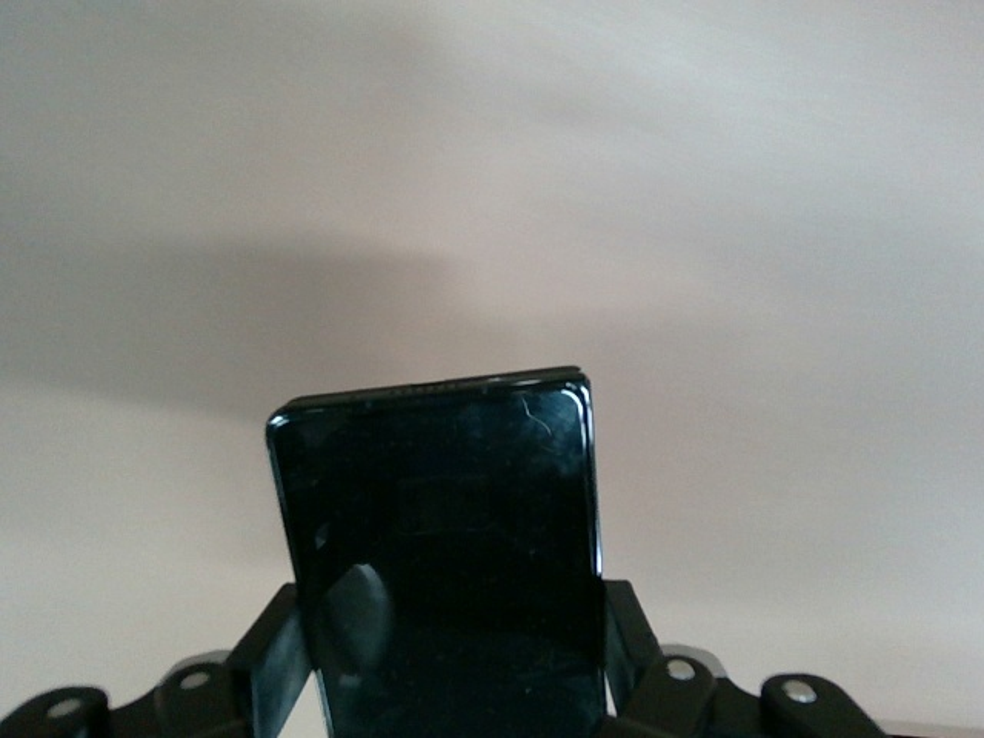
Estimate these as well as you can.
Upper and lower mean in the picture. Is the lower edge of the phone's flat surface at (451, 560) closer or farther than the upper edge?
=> Farther.
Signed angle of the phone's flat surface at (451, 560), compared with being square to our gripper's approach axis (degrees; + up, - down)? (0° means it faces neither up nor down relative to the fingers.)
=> -8
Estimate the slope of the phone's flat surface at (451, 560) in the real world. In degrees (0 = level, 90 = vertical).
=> 16 degrees.
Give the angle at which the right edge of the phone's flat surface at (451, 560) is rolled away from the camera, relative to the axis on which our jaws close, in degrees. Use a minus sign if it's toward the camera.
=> 2
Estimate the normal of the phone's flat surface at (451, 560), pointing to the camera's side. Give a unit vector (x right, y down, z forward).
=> x=0.03, y=0.22, z=-0.97
